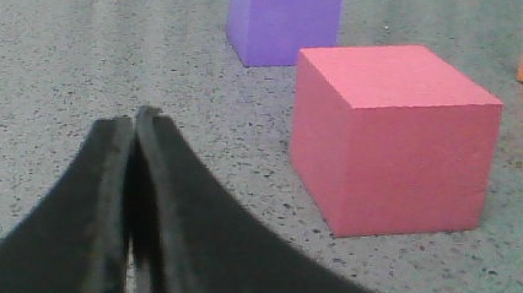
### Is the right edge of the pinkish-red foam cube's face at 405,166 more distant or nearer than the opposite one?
more distant

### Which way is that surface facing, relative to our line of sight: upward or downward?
down

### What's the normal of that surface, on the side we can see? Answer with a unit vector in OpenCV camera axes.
x=0.24, y=0.51, z=-0.82

